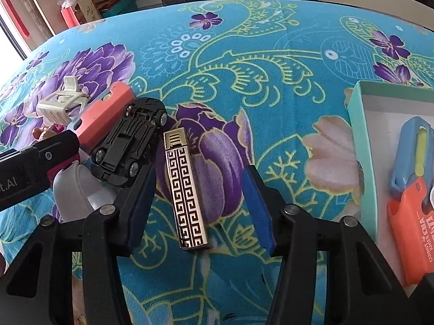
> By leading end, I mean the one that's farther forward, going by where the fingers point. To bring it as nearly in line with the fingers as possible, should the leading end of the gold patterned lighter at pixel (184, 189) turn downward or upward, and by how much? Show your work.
Ends: upper (173, 128); lower (196, 250)
Axis, lower to upper (right, down, forward): (-0.25, -0.86, 0.46)
Fingers: (-0.09, -0.46, 0.88)
Result: turn it down by 33 deg
